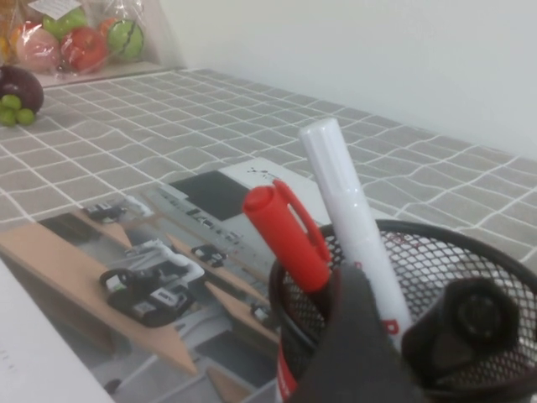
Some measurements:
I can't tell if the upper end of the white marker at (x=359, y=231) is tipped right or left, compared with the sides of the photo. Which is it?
left
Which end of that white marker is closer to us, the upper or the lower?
the upper end
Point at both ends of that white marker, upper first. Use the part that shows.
(x=313, y=124) and (x=408, y=345)
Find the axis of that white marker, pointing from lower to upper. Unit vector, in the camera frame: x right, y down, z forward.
(-0.41, -0.87, -0.25)
